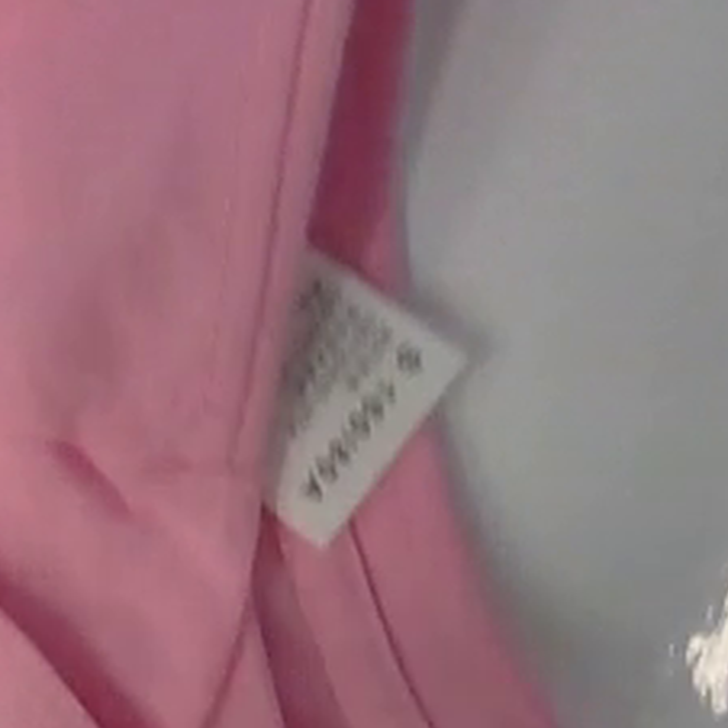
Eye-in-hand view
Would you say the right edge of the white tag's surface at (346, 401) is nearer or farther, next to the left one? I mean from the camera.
nearer
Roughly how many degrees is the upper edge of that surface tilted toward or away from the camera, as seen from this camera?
6° toward the camera
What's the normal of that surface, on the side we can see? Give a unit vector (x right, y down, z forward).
(-0.14, 0.07, -0.99)
